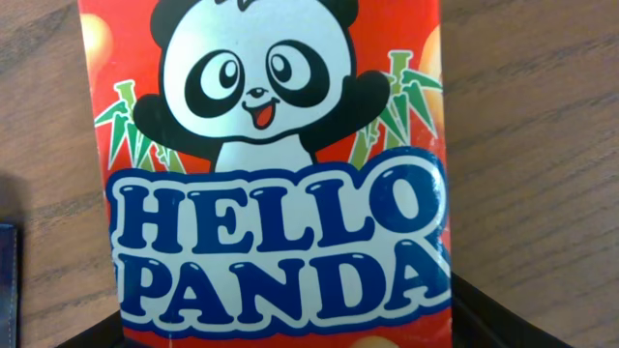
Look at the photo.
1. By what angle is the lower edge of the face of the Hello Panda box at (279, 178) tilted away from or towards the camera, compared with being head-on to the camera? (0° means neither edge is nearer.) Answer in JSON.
{"direction": "away", "degrees": 3}
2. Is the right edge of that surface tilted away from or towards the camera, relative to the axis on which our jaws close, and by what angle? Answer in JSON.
{"direction": "towards", "degrees": 3}
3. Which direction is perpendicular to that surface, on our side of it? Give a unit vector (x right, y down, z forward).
(-0.04, 0.04, -1.00)
